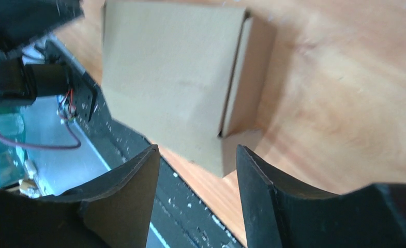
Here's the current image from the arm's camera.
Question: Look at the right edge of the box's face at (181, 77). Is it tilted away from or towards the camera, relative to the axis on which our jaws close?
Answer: Towards.

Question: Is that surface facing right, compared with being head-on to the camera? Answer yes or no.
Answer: No.

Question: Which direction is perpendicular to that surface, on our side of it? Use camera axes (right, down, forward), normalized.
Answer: [-0.53, 0.16, -0.83]

